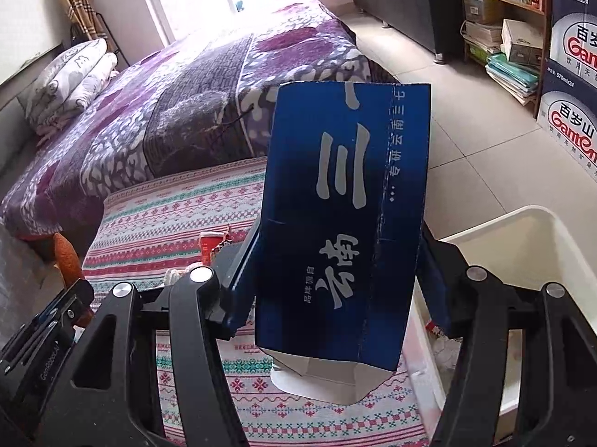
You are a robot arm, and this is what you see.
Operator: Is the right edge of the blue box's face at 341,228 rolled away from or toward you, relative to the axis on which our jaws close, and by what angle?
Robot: toward by 7 degrees
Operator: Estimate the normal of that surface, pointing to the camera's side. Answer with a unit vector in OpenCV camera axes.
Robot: x=-0.26, y=0.07, z=-0.96
